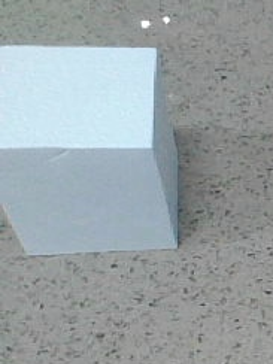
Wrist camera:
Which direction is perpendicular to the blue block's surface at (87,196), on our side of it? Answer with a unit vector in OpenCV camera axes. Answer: x=-0.05, y=0.72, z=-0.69
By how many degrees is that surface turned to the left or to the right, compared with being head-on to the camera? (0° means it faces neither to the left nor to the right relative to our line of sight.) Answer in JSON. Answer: {"direction": "left", "degrees": 7}
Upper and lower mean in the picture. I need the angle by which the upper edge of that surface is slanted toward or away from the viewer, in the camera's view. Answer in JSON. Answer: {"direction": "toward", "degrees": 48}
